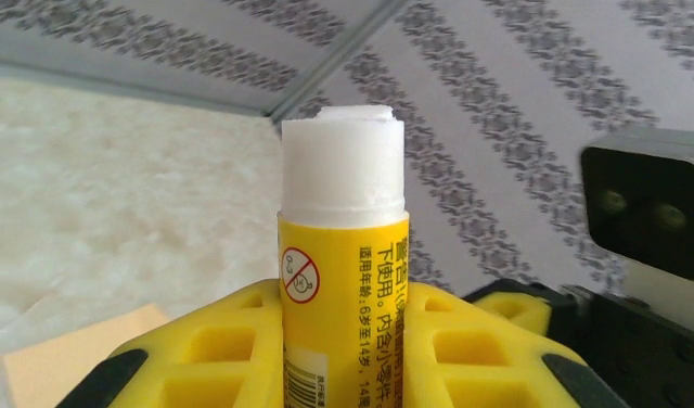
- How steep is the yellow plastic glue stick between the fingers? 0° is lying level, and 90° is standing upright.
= 37°
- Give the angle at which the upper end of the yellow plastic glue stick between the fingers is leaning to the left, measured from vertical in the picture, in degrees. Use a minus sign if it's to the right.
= 0
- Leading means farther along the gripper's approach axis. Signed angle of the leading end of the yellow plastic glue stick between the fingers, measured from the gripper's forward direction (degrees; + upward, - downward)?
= 66
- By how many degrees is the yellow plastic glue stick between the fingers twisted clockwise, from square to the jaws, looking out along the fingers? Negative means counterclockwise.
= 0
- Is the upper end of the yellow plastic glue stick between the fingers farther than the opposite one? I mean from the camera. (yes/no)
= no
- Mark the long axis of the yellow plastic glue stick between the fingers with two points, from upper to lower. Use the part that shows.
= 342,106 and 342,407
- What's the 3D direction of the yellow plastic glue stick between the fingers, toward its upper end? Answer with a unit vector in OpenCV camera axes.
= x=0.00, y=-0.99, z=-0.16
